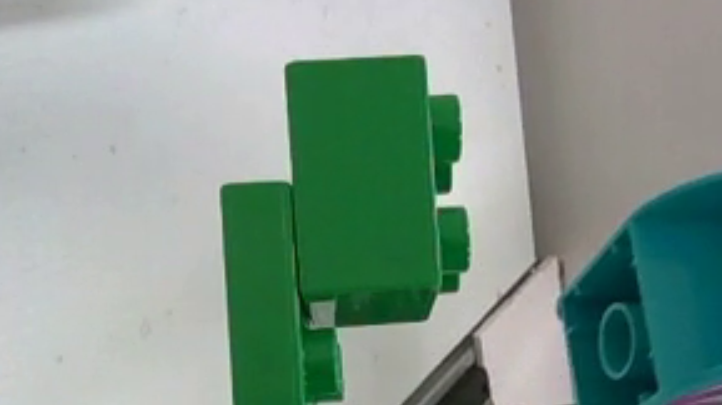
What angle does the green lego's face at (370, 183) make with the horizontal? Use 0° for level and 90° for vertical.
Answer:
65 degrees
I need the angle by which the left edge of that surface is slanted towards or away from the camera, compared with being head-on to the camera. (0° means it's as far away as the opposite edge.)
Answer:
1 degree away
